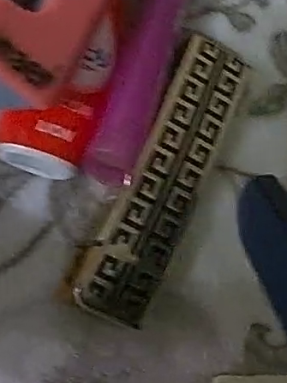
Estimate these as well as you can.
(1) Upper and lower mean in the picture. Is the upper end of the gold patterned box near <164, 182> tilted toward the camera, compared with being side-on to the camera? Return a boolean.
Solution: False
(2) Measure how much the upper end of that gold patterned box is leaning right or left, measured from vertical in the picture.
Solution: Right by 25 degrees.
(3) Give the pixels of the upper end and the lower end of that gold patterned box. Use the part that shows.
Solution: <225, 43> and <96, 317>
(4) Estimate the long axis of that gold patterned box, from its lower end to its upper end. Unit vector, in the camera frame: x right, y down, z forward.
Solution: x=0.42, y=-0.87, z=0.25
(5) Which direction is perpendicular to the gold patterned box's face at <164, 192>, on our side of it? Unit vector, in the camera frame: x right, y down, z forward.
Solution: x=0.37, y=-0.09, z=-0.92
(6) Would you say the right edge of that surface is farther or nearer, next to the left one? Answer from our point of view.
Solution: Farther.
